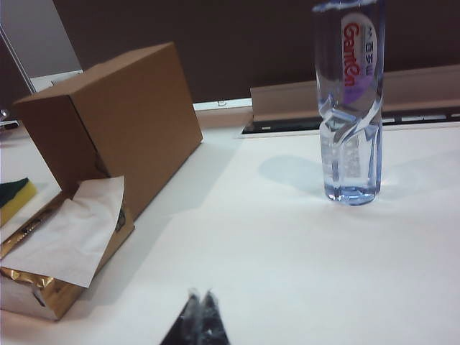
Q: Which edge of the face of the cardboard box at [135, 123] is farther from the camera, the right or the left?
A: right
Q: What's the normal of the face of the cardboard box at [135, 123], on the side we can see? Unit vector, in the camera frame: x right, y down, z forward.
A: (0.92, 0.00, -0.40)
